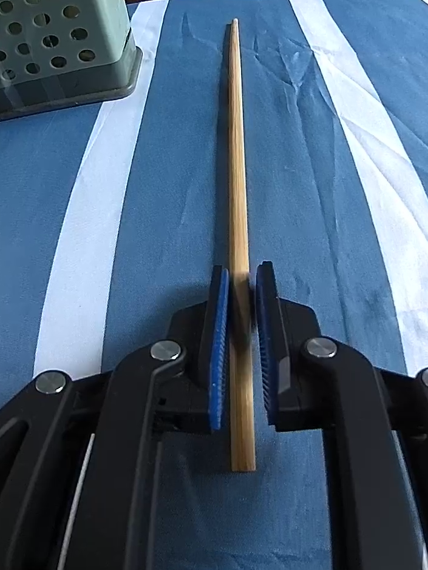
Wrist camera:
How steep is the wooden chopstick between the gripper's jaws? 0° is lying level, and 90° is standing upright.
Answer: 1 degree
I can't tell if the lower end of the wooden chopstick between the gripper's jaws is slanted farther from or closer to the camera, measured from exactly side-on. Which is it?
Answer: closer
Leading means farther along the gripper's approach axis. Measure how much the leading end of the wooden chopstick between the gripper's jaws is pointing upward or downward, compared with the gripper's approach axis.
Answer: 34 degrees up
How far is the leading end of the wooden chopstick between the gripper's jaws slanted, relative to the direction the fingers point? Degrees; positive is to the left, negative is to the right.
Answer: 2
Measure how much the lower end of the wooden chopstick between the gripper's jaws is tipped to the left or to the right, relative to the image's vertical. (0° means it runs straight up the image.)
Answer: 1 degree right
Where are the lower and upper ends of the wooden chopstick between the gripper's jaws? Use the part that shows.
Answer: <244, 471> and <234, 18>
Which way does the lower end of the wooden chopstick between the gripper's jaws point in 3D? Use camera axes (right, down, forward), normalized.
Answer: (-0.02, 0.90, -0.43)
